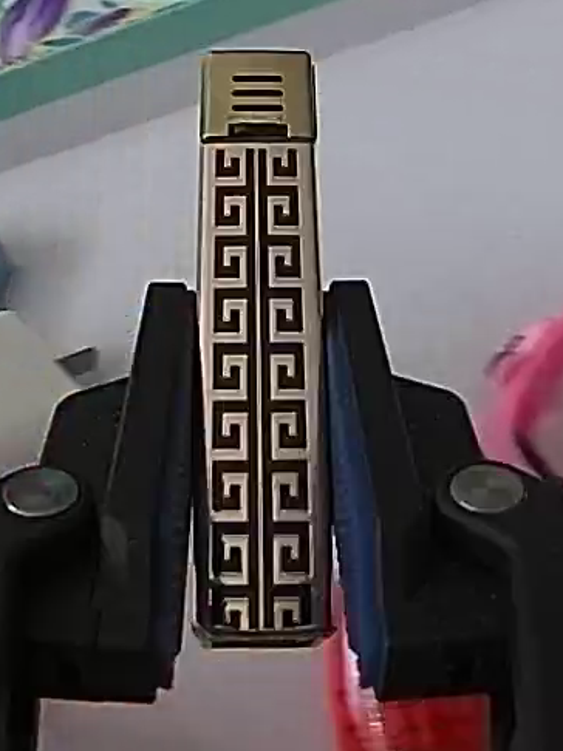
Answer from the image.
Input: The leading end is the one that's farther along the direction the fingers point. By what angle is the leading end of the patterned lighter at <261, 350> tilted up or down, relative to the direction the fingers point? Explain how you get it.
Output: Ends: upper <254, 49>; lower <267, 648>
Axis, lower to upper (right, down, forward): [-0.03, -0.95, 0.30]
Fingers: [-0.04, -0.55, 0.83]
Result: 39 deg up
